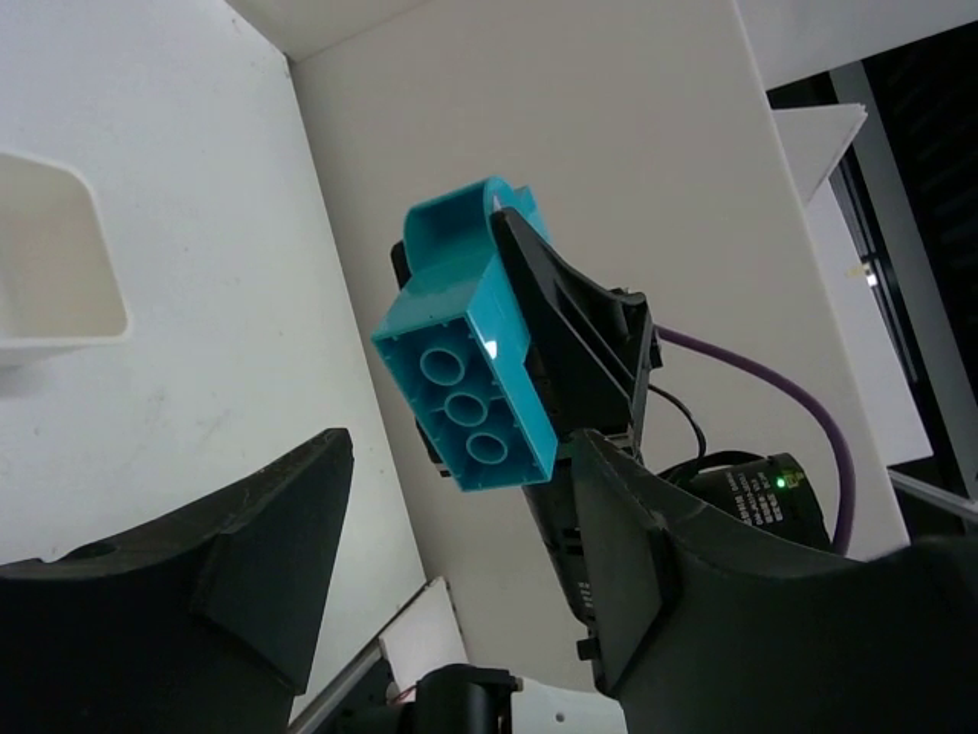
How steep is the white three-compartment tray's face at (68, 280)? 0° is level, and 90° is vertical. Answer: 85 degrees
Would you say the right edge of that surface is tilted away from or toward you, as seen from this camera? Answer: toward me
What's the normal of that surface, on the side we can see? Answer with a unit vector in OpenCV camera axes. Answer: (-0.14, 0.04, -0.99)
